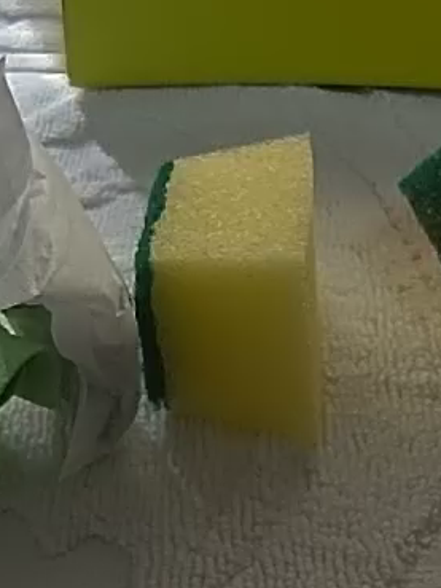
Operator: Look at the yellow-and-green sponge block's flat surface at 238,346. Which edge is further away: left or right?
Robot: Left
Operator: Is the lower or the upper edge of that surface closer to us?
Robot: Upper
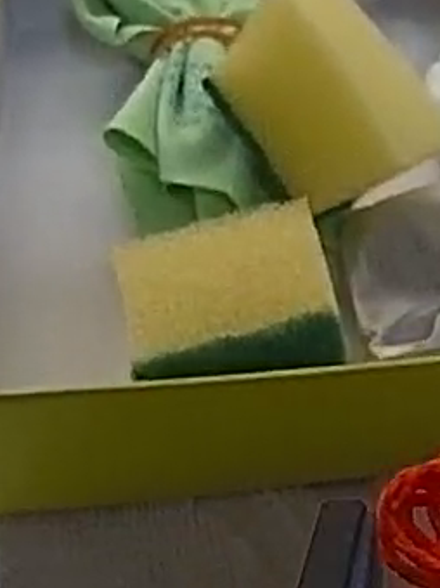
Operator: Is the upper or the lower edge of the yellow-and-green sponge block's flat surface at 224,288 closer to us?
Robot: Lower
